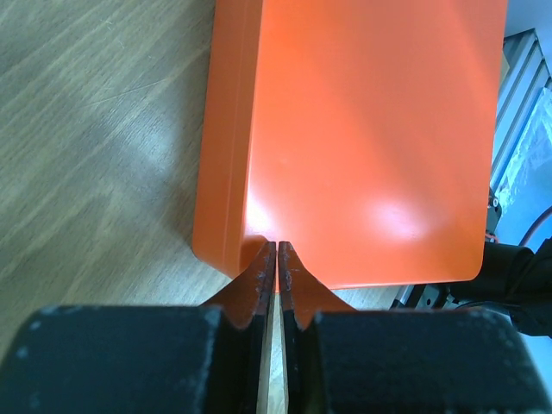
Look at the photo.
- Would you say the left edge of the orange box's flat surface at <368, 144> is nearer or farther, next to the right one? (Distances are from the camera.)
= nearer
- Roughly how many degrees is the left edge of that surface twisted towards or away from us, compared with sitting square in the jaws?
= 32° towards us
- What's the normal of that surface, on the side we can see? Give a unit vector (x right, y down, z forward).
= (0.51, 0.04, -0.86)
